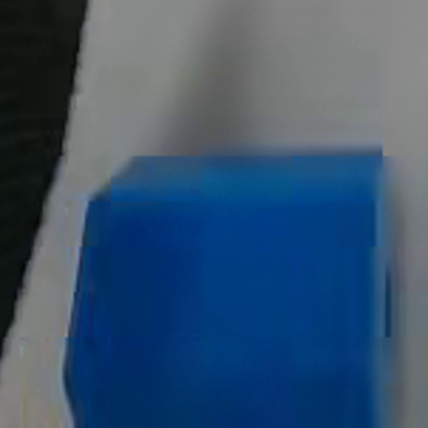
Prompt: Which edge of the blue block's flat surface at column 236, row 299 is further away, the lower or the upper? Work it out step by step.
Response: Normal (right, down, forward): x=-0.19, y=-0.25, z=-0.95
Result: upper

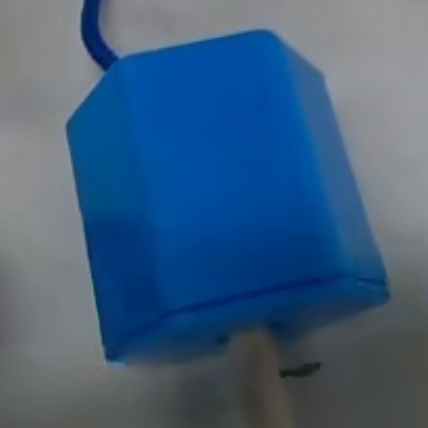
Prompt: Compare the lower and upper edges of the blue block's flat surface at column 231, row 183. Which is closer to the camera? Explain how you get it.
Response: Normal (right, down, forward): x=-0.06, y=-0.35, z=-0.94
Result: lower

